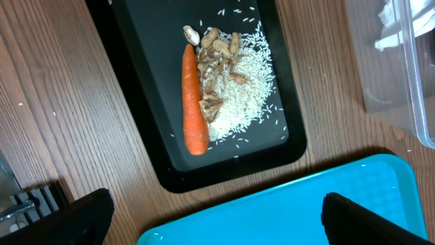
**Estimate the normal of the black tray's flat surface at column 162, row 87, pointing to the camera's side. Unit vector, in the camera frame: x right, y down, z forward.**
[-0.02, 0.24, -0.97]

